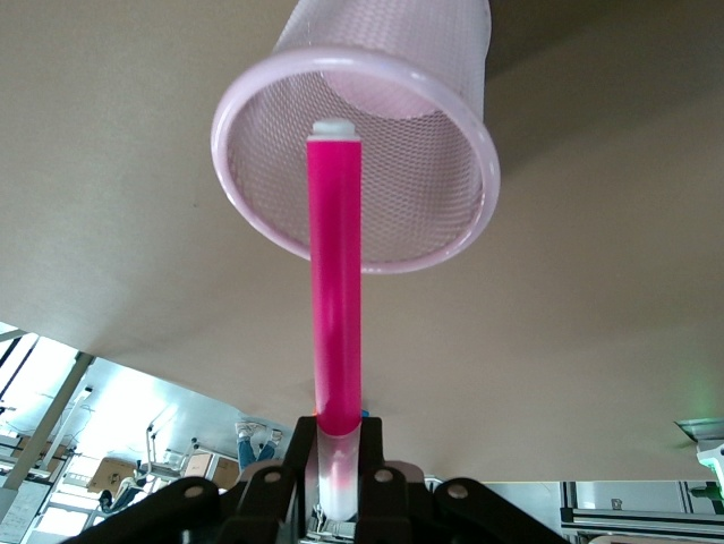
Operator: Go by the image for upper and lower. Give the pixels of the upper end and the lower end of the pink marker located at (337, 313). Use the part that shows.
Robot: (336, 119) and (339, 519)
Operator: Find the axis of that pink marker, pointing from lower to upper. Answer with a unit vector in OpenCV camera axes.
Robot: (0.02, -0.93, -0.37)
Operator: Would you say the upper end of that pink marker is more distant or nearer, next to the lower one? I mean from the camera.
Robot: nearer
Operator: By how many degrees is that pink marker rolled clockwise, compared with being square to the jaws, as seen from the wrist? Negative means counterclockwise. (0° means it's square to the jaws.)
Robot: 2
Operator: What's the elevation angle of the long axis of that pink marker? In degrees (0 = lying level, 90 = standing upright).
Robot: 33 degrees
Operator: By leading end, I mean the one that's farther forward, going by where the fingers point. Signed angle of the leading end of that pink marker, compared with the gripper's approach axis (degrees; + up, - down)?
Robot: -72
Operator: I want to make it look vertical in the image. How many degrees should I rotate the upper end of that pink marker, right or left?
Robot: 0 degrees
